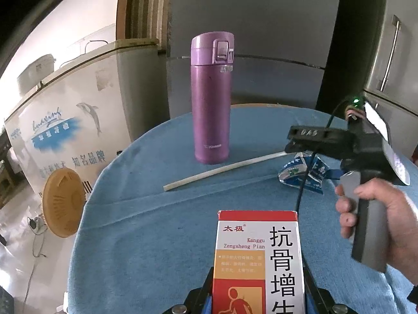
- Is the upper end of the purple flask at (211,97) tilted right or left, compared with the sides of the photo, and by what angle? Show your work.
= Ends: upper (214,31); lower (212,164)
Result: right by 1 degree
